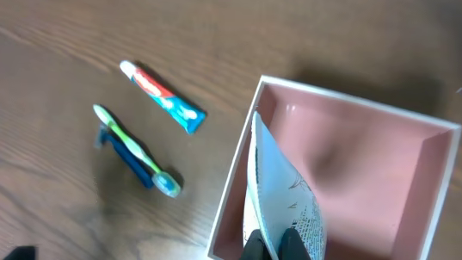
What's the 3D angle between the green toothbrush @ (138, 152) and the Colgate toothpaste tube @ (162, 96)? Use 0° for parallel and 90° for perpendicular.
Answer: 8 degrees.
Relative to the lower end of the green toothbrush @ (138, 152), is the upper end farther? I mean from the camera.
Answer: Yes.
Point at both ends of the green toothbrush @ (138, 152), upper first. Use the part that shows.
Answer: (93, 104) and (177, 195)
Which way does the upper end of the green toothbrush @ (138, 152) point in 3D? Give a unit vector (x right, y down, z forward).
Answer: [-0.68, -0.63, 0.38]
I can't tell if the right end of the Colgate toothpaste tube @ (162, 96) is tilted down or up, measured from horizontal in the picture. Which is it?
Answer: Down.
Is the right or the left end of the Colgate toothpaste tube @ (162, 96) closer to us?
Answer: Right.
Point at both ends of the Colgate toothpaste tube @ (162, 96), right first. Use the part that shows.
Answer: (199, 126) and (121, 62)
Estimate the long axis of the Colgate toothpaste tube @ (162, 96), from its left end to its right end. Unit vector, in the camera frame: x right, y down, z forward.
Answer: [0.75, 0.60, -0.27]
